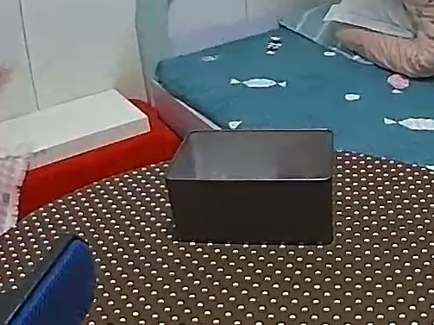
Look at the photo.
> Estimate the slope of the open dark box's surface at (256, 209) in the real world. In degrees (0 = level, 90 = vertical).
89 degrees.
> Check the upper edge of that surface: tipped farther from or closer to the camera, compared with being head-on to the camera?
Closer.
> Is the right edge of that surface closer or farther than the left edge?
Closer.
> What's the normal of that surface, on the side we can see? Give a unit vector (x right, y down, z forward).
[-0.20, 0.50, -0.84]
